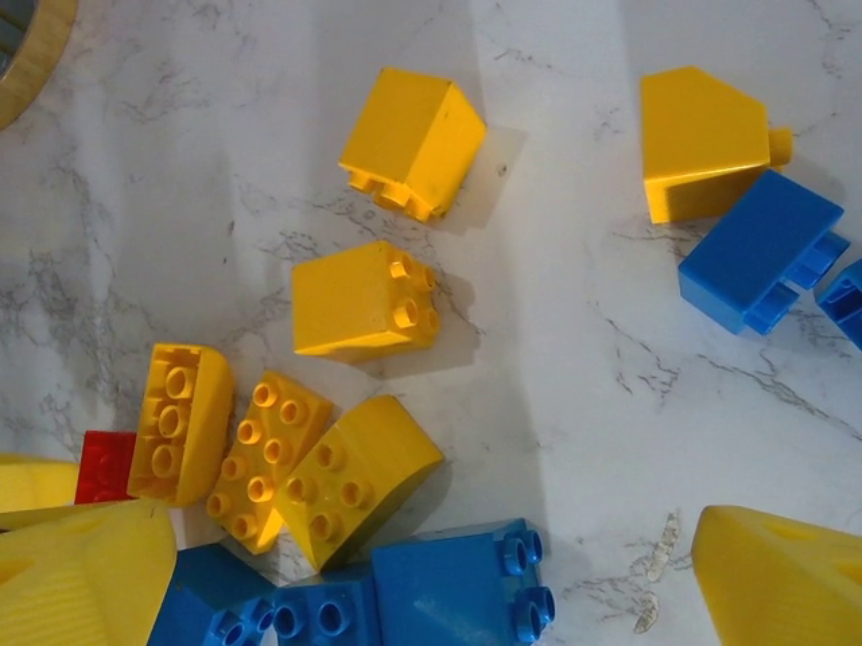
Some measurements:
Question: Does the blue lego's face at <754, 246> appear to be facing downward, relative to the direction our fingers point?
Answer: No.

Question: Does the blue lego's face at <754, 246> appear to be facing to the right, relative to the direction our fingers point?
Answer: No.

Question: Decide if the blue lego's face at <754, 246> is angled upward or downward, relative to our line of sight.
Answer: Up.

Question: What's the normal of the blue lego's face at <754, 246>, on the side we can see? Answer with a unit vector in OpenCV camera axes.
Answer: (-0.43, -0.19, -0.88)

